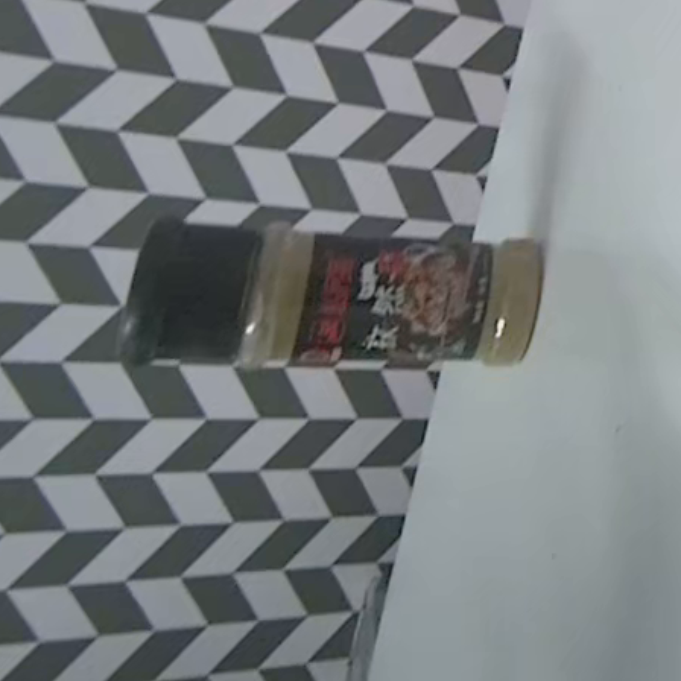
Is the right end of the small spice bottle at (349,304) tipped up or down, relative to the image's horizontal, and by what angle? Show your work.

Ends: right (538,312); left (125,296)
Result: 2 degrees down.

